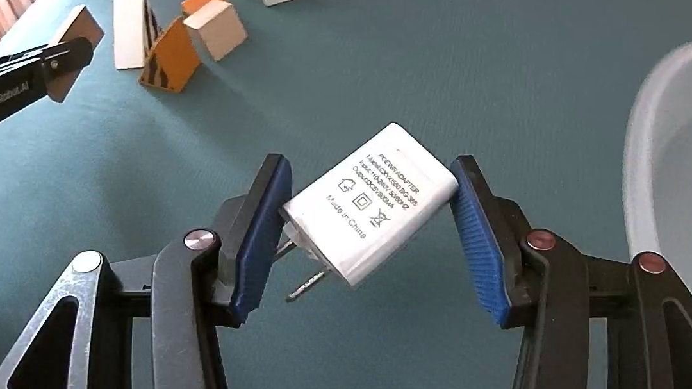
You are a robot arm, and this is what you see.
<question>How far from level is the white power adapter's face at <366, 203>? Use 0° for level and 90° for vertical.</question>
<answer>11°</answer>
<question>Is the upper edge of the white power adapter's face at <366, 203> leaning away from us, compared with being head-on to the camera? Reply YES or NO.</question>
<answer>YES</answer>
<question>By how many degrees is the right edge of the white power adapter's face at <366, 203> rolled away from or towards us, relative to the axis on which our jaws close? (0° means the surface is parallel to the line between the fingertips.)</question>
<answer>2° away</answer>
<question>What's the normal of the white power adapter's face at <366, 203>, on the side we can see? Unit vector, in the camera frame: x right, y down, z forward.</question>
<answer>x=-0.01, y=-0.31, z=-0.95</answer>
